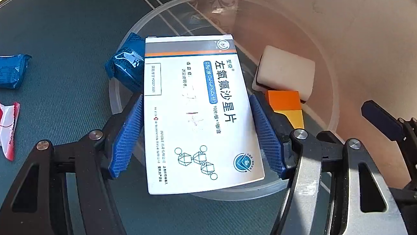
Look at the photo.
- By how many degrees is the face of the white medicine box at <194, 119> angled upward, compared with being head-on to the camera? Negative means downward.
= 13
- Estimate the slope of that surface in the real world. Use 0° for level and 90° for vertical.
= 6 deg
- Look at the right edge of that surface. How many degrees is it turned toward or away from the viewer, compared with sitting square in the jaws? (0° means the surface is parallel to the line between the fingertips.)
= 5 deg away from the viewer
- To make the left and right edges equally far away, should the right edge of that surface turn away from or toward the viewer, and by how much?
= Turn it 4 deg toward the viewer
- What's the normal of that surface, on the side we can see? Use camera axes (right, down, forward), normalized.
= [0.14, -0.24, -0.96]
